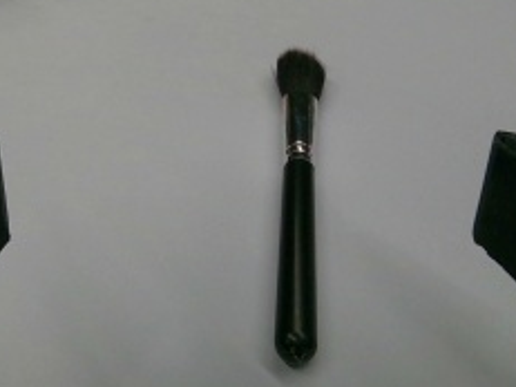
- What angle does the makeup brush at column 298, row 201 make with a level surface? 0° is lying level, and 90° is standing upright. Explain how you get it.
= Ends: upper column 302, row 50; lower column 293, row 366
Axis, lower to upper (right, down, forward): [0.09, -0.73, 0.68]
Up: [0.04, -0.69, -0.72]
Result: 1°.
